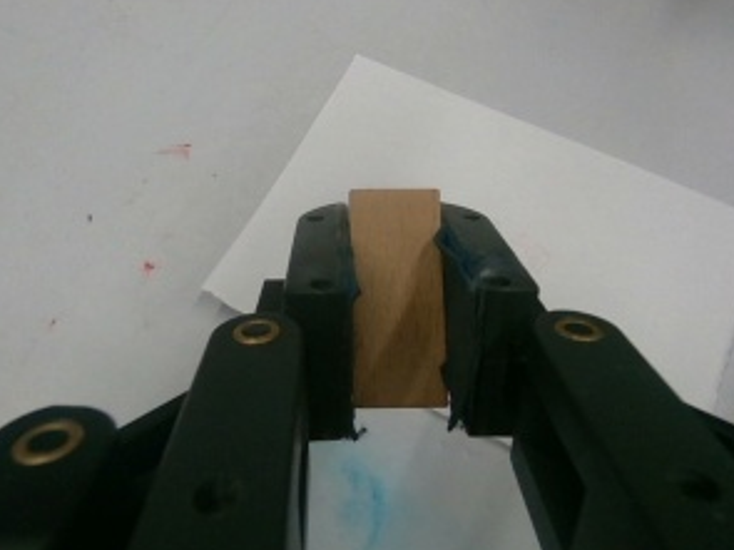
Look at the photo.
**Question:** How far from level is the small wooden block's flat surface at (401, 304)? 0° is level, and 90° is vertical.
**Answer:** 17 degrees

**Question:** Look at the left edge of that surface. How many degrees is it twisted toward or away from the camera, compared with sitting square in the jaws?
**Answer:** toward by 1 degree

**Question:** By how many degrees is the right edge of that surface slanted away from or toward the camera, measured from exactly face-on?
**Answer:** away by 5 degrees

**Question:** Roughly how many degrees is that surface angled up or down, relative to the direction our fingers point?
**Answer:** up by 18 degrees

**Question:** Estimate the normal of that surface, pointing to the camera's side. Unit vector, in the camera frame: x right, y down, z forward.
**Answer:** (0.03, -0.04, -1.00)

